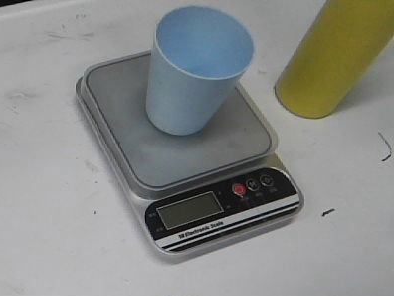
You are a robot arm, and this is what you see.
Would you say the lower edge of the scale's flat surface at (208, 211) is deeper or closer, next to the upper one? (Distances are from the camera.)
Closer
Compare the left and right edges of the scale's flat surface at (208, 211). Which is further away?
The right edge
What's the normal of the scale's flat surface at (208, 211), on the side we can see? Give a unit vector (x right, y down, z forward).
[0.33, -0.50, -0.80]
